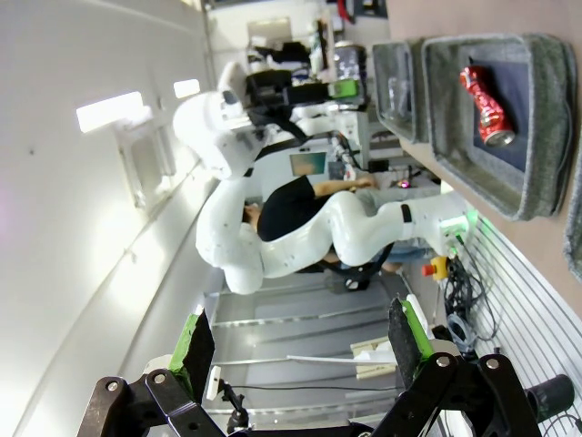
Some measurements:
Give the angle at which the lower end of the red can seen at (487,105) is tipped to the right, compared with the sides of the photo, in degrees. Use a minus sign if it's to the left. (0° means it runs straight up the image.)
20

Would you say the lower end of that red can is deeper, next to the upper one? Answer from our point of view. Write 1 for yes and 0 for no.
0

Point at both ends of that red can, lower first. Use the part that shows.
(501,146) and (471,64)

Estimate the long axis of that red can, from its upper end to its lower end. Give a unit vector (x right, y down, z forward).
(0.09, 0.97, -0.23)

